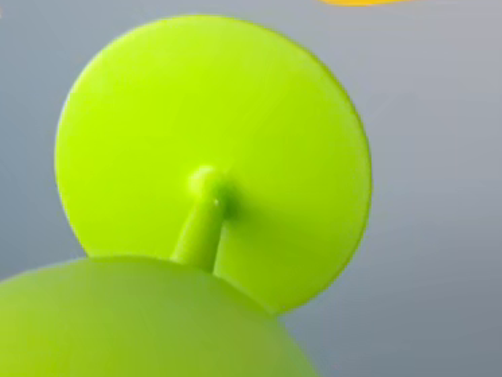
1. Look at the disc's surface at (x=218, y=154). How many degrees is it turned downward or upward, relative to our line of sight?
Down by 13 degrees
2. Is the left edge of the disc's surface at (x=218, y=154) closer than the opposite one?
No
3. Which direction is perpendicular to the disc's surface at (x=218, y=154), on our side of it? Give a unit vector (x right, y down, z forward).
[-0.25, 0.25, -0.93]
